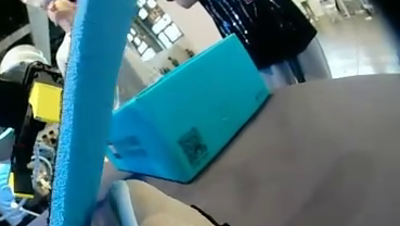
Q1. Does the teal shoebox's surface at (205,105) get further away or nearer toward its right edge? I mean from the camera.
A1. further away

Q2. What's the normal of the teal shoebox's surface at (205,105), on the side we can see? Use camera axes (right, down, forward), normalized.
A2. [0.62, -0.17, -0.77]

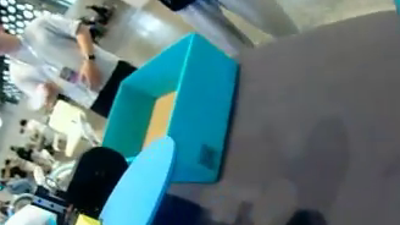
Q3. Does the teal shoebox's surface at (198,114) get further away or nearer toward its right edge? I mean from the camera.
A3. further away

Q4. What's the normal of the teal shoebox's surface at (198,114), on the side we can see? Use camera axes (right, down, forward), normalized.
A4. [0.67, -0.21, -0.71]

